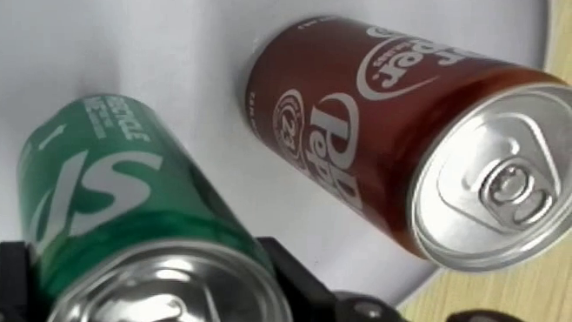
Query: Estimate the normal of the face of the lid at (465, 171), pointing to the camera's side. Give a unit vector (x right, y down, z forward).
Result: (0.40, 0.35, -0.85)
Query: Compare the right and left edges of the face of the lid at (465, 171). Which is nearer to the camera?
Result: The left edge
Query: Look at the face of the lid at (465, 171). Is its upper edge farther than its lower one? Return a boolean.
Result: False
